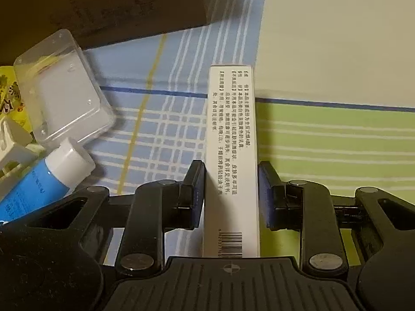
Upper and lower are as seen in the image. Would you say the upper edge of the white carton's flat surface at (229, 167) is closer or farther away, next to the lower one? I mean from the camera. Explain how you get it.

Normal (right, down, forward): (-0.10, -0.38, -0.92)
Result: farther away

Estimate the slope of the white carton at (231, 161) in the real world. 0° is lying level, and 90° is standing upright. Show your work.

Ends: upper (228, 64); lower (233, 257)
Axis, lower to upper (right, down, forward): (0.01, -0.92, 0.39)
Up: (-0.14, -0.33, -0.93)
Result: 4 degrees

